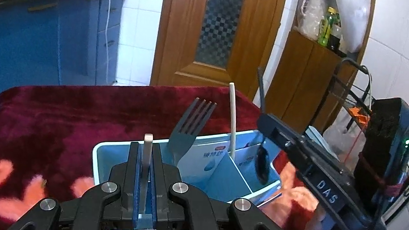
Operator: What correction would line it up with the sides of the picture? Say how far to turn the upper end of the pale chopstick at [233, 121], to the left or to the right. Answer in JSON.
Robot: {"turn": "none", "degrees": 0}
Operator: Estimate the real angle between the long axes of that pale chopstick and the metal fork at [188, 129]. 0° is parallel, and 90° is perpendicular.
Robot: 36°
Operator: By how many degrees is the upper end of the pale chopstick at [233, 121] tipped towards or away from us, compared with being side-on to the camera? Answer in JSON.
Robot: {"direction": "towards", "degrees": 31}
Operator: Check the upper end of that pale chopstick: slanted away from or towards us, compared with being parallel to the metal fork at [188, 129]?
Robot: Towards
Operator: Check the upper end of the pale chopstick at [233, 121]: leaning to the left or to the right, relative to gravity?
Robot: Left
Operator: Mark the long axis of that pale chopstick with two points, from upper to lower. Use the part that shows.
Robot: [232, 82] and [232, 160]
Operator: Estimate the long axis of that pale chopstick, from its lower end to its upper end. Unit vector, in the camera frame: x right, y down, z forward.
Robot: [-0.08, -0.88, -0.46]
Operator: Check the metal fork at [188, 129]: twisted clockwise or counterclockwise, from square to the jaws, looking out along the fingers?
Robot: CW
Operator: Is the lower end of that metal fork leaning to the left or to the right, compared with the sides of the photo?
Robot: Left
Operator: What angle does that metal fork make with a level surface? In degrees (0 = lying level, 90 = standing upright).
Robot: 69°
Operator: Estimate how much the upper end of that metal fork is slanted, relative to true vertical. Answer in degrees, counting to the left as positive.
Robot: -12
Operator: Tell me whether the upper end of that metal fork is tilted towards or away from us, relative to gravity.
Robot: Away
